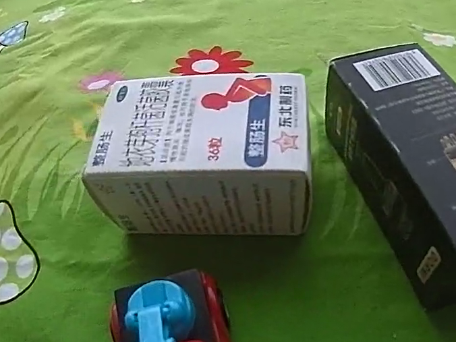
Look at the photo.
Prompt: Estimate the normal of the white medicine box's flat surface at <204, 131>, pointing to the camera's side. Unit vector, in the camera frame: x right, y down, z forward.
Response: (-0.13, -0.55, -0.82)

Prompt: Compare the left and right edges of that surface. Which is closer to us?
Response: Right

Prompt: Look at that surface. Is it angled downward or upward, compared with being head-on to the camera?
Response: Up

